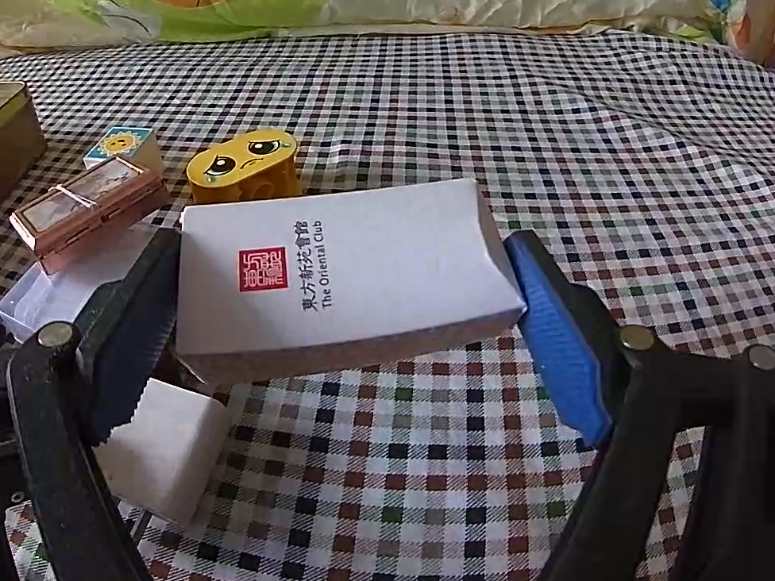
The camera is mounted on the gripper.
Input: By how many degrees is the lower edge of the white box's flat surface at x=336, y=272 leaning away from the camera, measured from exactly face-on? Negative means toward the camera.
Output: -27
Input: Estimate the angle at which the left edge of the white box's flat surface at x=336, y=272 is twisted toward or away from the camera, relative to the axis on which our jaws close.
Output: 3 degrees away
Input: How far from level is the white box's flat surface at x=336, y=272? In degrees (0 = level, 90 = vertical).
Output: 15 degrees
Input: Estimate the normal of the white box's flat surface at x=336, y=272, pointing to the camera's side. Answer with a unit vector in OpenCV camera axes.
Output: [0.02, -0.42, -0.91]
